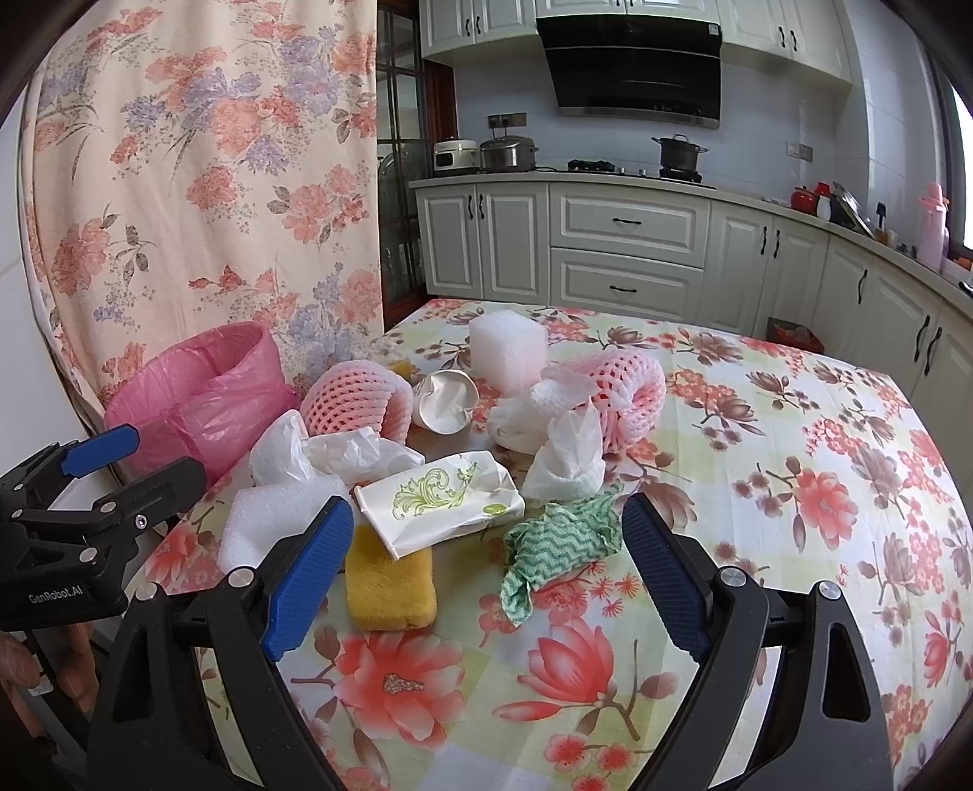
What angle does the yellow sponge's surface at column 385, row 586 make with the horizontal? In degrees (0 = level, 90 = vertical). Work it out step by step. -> Normal (right, down, forward): [-0.07, -0.81, -0.58]
Up: [-0.08, -0.82, -0.57]
Result: 1°
